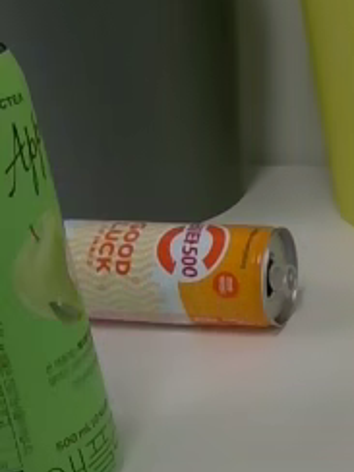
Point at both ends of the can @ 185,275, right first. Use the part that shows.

297,283 and 63,267

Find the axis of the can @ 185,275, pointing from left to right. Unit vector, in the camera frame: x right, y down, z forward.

[0.91, 0.05, -0.42]

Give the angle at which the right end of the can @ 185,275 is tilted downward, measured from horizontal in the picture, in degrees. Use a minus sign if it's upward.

4

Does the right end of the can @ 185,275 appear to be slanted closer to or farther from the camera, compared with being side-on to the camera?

Closer.

